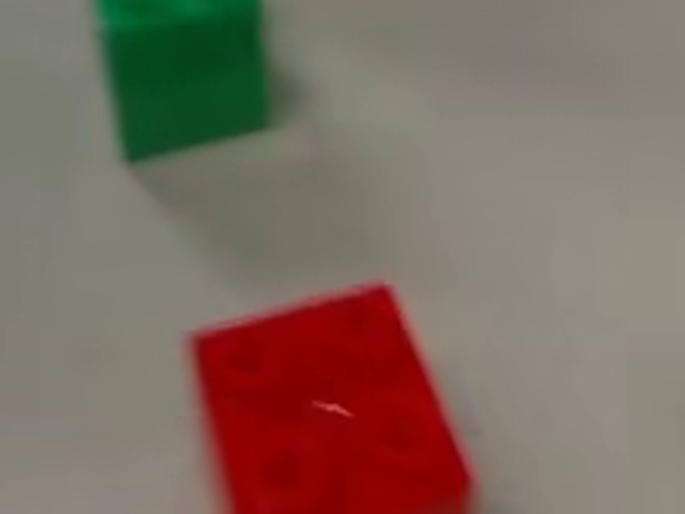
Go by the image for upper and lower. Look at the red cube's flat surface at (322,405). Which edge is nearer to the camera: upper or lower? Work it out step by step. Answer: Normal (right, down, forward): (0.13, -0.51, -0.85)
Result: Lower
